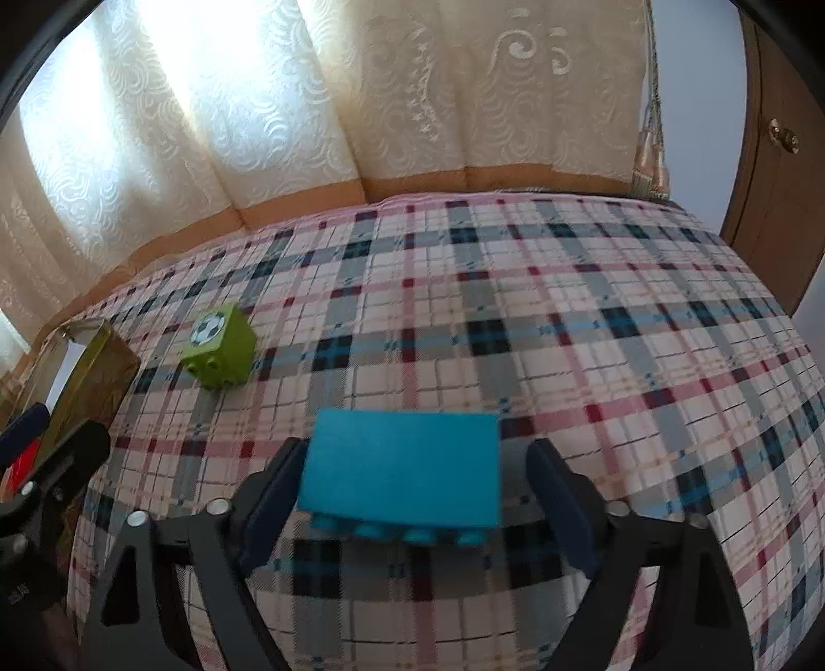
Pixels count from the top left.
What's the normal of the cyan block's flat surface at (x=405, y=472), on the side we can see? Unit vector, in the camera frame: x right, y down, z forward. [-0.12, -0.65, -0.75]
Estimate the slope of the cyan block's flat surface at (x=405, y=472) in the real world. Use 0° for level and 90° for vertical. 2 degrees
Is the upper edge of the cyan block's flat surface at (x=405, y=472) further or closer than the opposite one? further
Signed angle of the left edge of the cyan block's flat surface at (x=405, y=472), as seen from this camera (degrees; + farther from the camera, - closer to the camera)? 8
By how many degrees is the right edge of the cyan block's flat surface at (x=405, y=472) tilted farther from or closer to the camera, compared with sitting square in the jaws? 7 degrees closer
